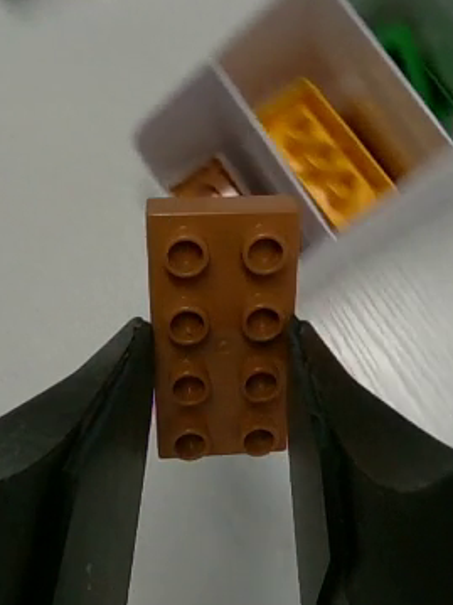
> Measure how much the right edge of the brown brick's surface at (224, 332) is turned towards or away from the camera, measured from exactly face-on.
away by 4 degrees
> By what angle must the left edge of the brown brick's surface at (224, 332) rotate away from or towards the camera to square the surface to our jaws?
turn it away from the camera by 5 degrees
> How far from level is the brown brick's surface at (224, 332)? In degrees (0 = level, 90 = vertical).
38 degrees
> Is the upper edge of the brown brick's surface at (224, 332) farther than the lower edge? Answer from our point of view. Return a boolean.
false
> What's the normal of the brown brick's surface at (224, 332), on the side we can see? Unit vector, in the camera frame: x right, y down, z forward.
(0.06, 0.45, -0.89)
